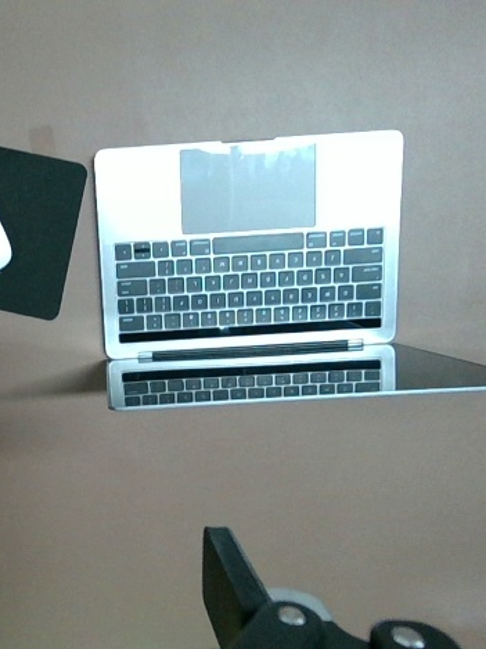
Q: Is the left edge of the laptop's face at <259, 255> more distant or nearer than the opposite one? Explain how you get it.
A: Normal (right, down, forward): [0.27, 0.15, -0.95]
Result: nearer
